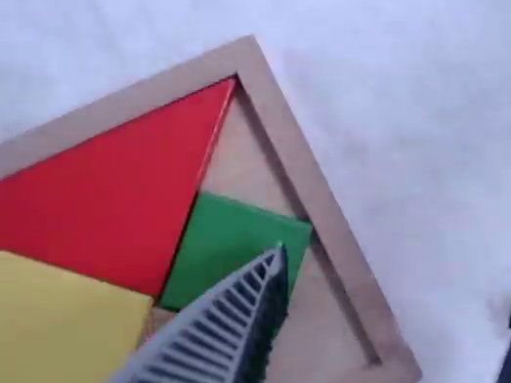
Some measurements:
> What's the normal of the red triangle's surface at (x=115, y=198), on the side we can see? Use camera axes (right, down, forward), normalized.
(-0.01, -0.04, -1.00)
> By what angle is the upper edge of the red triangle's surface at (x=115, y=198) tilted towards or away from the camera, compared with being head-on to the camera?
Away by 2°
